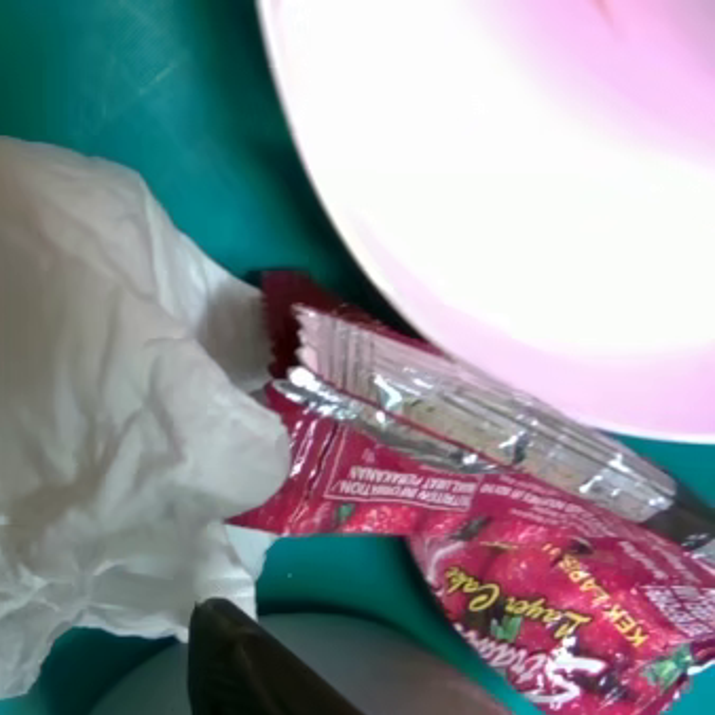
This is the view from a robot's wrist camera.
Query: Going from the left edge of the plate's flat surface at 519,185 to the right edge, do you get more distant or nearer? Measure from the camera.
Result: more distant
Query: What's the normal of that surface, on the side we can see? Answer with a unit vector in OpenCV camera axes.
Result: [0.63, 0.19, -0.75]
